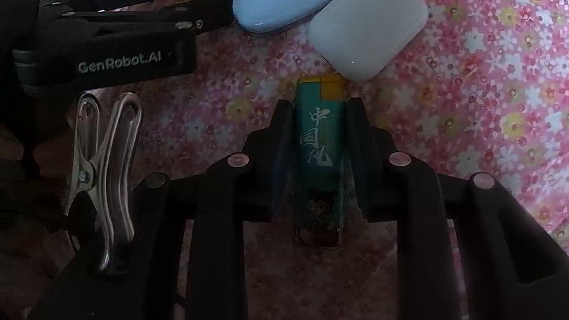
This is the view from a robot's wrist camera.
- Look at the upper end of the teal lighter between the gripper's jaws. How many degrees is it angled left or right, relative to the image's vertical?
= 0°
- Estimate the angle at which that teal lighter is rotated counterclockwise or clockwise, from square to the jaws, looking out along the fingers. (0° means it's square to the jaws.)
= counterclockwise by 1°
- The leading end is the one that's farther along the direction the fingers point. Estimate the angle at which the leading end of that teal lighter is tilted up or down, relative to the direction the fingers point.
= up by 47°
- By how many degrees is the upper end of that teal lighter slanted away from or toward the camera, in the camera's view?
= away by 3°
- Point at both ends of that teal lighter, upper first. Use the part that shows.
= 319,73 and 320,247
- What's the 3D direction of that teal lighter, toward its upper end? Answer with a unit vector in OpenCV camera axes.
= (0.03, -1.00, 0.05)
